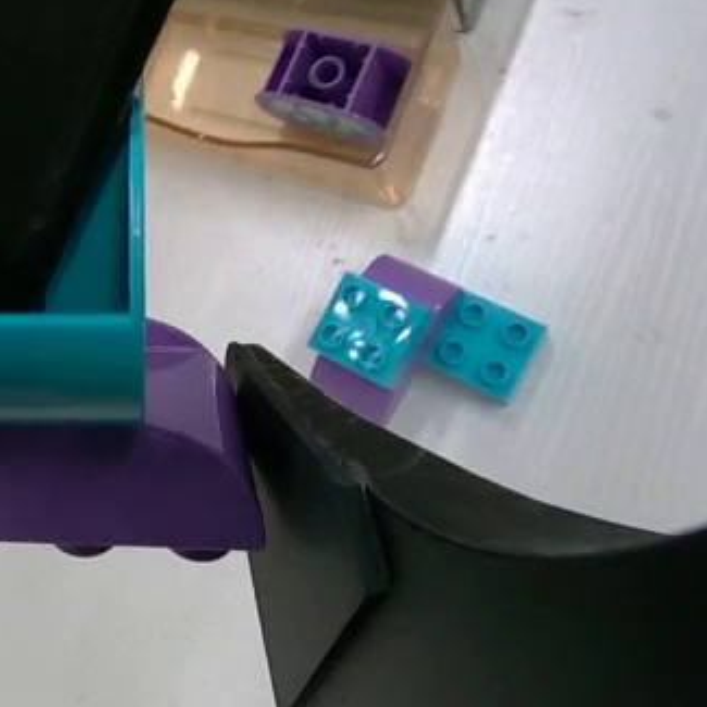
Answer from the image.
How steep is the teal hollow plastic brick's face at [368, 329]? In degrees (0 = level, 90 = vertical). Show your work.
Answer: Normal (right, down, forward): x=-0.15, y=-0.13, z=-0.98
Up: x=-0.20, y=-0.14, z=-0.97
Result: 3°
